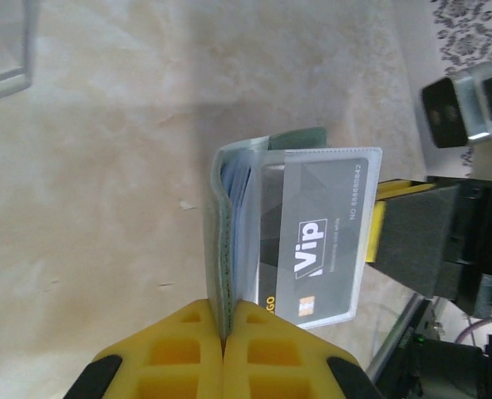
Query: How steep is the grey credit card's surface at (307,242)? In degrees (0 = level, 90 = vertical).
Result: 35°
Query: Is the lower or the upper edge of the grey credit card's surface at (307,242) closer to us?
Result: upper
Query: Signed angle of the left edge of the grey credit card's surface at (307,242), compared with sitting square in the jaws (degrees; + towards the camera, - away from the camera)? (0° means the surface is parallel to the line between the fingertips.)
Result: 16
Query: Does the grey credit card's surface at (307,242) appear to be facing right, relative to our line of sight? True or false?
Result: true
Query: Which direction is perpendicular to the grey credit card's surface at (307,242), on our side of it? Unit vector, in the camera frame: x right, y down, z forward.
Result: [0.35, 0.27, -0.90]
